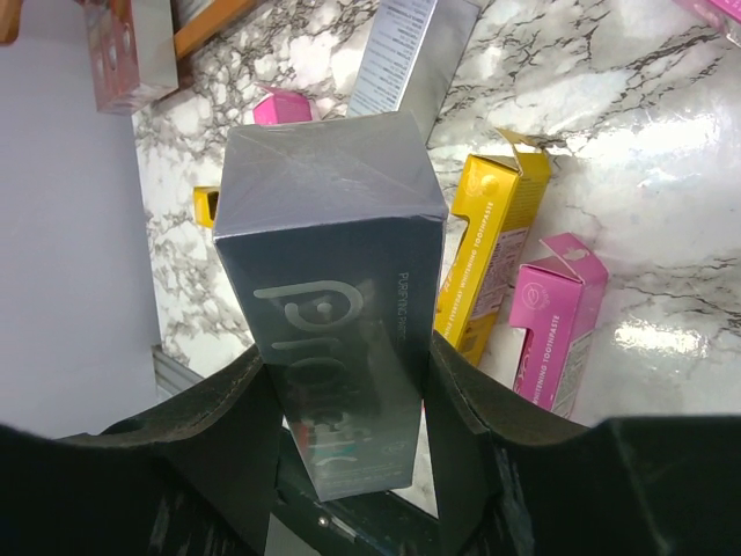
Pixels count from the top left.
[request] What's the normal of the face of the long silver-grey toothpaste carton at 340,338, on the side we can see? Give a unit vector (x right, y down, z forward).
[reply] (0.11, 0.74, -0.67)
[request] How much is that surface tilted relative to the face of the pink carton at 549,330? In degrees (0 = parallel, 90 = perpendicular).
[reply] 60 degrees
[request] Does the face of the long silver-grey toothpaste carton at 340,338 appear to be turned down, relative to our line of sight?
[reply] yep
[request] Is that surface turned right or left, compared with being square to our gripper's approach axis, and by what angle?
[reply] right by 6 degrees
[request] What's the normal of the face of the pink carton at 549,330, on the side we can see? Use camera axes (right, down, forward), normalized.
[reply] (-0.71, 0.16, -0.69)
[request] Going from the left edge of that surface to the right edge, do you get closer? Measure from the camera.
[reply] yep
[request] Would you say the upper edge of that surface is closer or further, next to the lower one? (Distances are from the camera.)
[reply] closer
